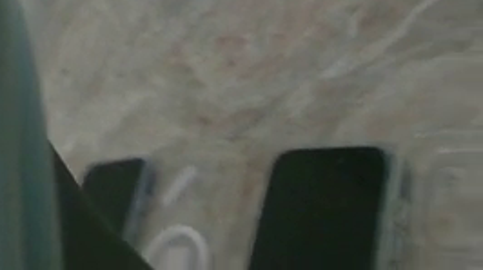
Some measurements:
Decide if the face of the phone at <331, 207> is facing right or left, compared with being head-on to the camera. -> left
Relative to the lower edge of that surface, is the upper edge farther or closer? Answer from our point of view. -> farther
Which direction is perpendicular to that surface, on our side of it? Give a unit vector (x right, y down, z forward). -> (-0.67, -0.48, -0.57)
